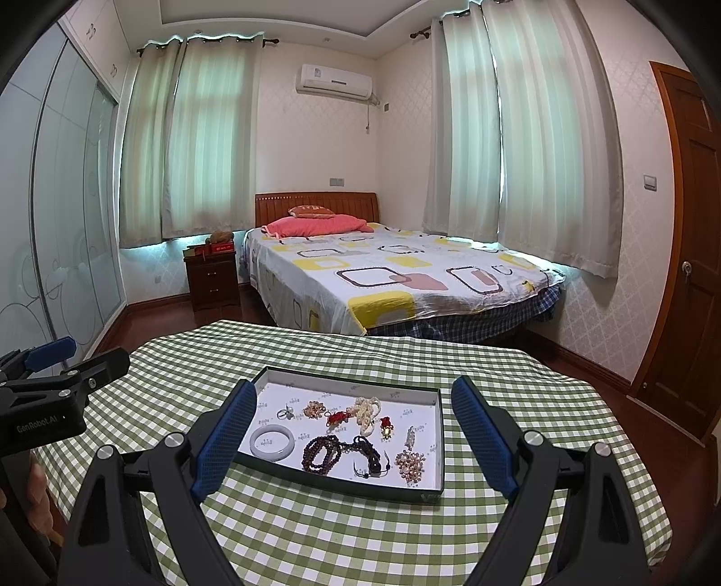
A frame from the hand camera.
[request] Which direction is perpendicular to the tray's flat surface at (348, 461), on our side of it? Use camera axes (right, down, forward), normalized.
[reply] [0.02, -0.95, -0.32]
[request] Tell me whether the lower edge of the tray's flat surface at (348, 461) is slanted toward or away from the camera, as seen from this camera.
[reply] toward the camera
